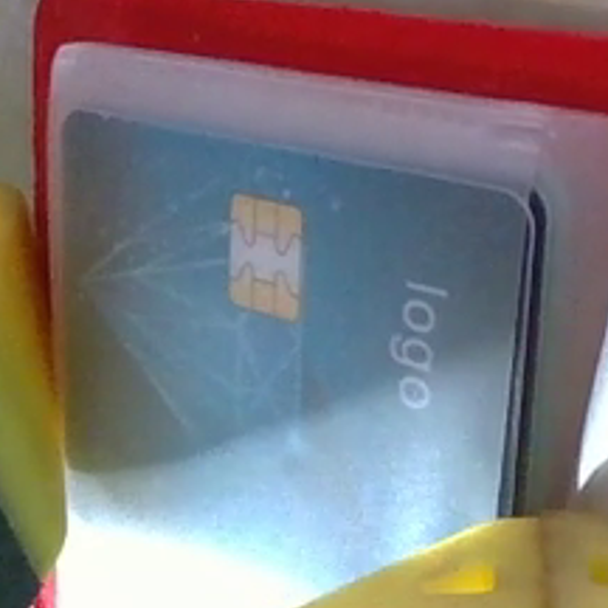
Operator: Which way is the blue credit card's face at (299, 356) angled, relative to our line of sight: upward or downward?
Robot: Down
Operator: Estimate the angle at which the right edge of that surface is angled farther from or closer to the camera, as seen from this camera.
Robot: Closer by 39°
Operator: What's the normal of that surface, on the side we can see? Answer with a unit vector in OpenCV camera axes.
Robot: (-0.61, 0.26, -0.75)
